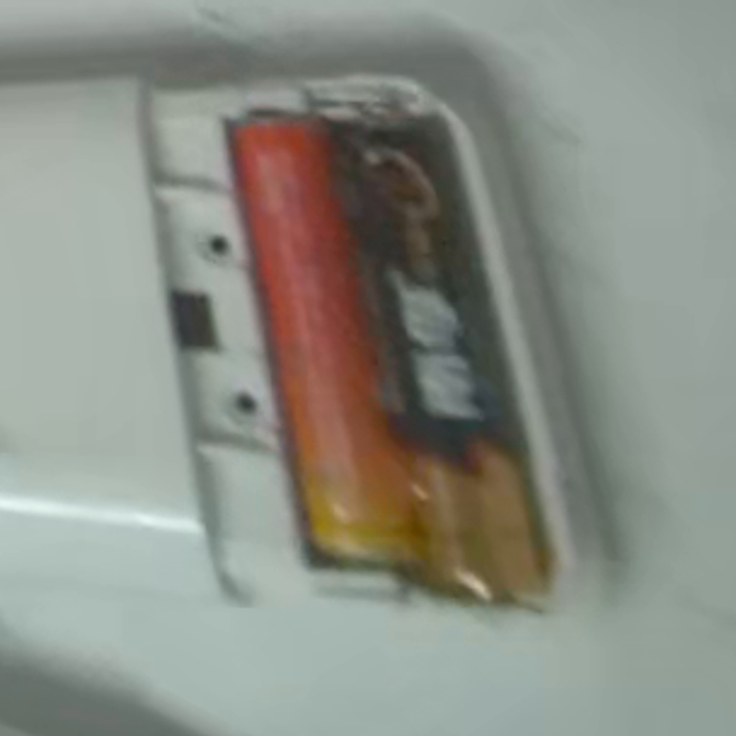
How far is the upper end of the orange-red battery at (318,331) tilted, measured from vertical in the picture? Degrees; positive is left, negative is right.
10
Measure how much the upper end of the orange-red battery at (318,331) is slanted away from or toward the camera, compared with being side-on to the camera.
away from the camera by 5 deg
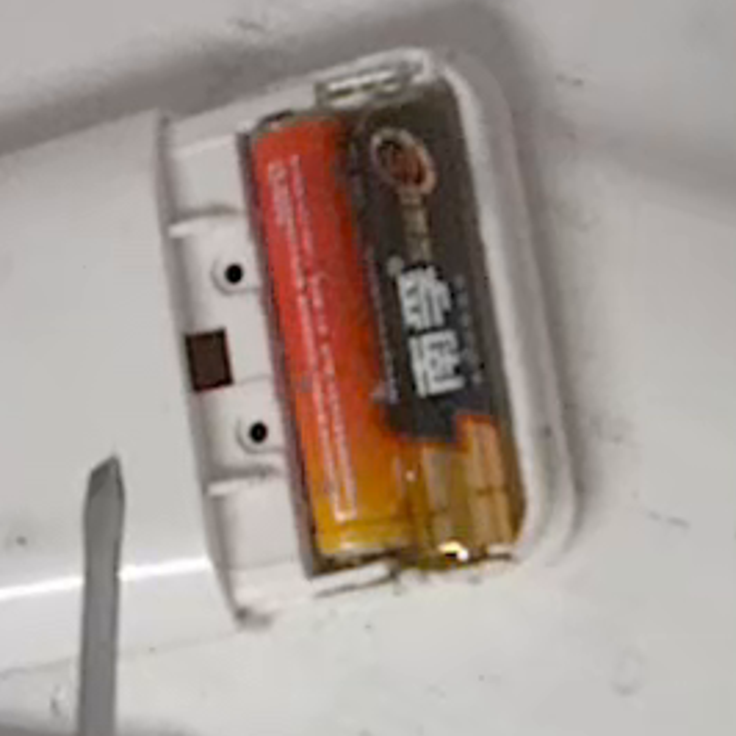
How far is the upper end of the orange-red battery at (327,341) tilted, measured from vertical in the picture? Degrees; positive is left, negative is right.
9
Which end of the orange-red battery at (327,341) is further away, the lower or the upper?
the upper end
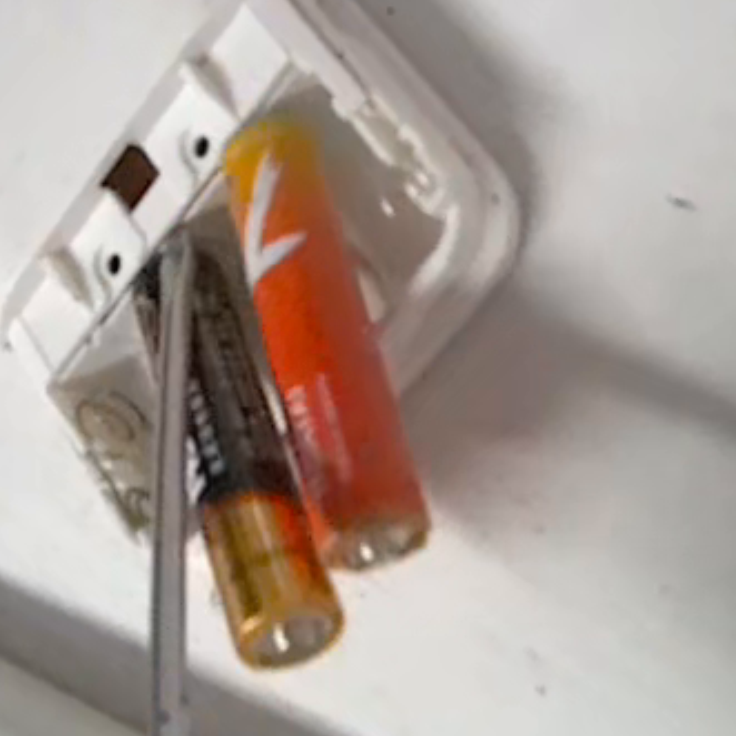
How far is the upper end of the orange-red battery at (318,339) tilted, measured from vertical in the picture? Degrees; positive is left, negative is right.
16
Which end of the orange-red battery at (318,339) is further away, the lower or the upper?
the upper end
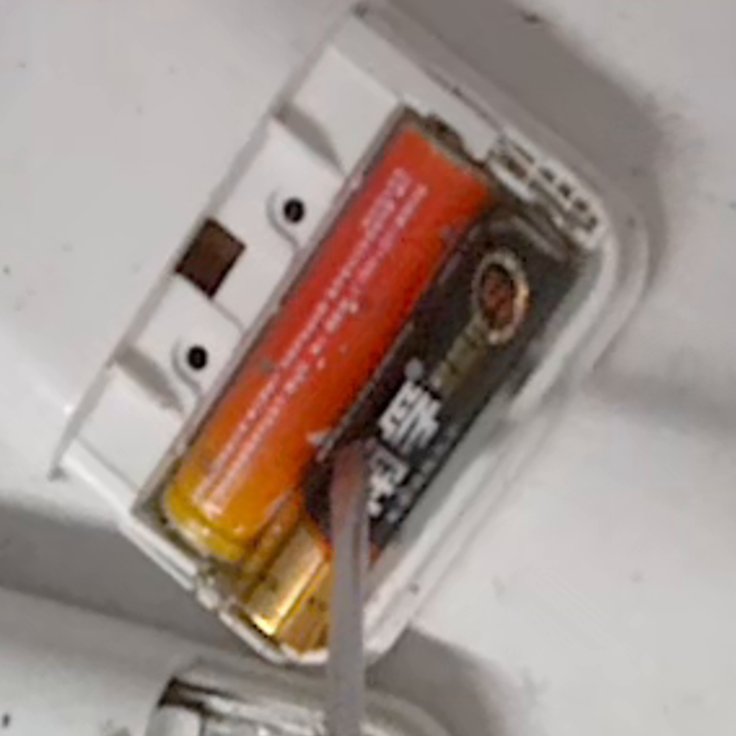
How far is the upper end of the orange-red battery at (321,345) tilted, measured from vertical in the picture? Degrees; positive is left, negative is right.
-32
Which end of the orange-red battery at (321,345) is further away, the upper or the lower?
the lower end
